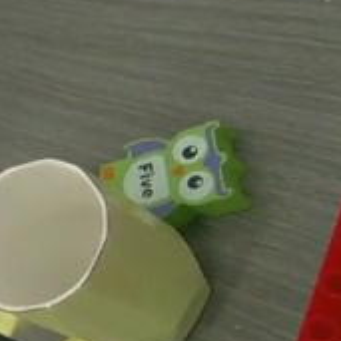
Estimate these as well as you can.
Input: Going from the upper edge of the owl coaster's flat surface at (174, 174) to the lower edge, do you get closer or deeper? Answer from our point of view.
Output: closer
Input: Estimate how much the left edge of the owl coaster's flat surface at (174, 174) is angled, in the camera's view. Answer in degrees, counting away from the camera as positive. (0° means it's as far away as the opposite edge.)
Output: 30
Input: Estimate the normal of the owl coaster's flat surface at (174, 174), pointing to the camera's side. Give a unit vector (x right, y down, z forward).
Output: x=-0.47, y=-0.36, z=-0.80
